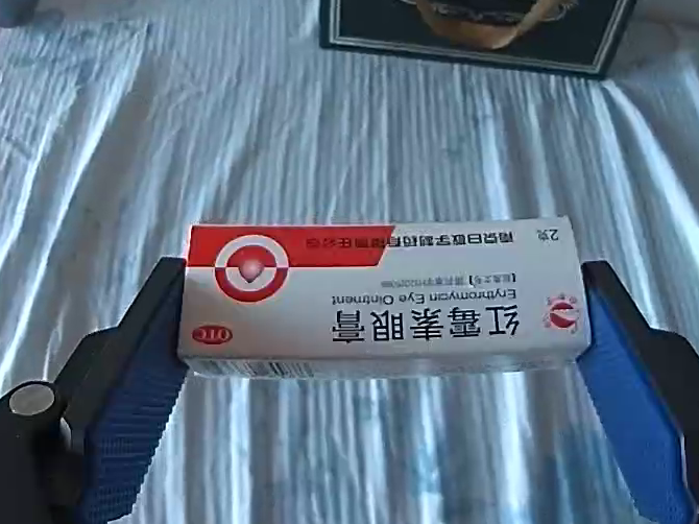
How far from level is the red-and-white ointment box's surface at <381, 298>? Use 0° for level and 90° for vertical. 9°.
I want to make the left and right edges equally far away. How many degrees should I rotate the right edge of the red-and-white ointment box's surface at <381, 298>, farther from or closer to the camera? Turn it 1° farther from the camera.
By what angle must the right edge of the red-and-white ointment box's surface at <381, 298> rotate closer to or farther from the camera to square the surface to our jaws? Turn it 1° farther from the camera.
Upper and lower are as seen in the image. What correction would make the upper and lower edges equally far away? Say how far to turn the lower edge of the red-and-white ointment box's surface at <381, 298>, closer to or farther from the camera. Turn it 17° farther from the camera.
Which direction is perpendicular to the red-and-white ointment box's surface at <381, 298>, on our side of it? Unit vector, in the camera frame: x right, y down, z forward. (-0.05, -0.35, -0.94)
